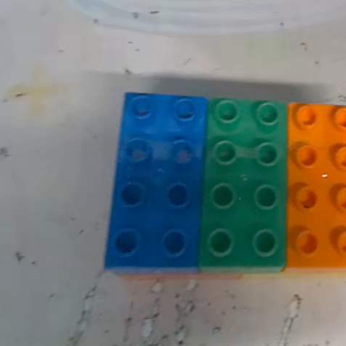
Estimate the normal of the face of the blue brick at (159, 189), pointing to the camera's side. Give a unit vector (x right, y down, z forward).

[-0.12, -0.27, -0.96]

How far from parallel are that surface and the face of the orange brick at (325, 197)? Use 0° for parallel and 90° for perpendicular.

2°.

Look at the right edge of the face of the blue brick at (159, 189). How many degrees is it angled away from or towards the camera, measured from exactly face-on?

Towards the camera by 8°.

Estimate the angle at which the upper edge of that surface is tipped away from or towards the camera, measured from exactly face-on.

Away from the camera by 14°.

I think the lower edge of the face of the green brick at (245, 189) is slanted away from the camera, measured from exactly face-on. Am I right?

No.

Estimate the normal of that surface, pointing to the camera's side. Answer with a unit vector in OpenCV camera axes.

[-0.11, -0.28, -0.95]

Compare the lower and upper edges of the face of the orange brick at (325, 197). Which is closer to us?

The lower edge.

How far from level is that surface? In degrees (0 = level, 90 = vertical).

2°.

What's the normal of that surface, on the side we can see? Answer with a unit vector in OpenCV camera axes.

[-0.15, -0.27, -0.95]

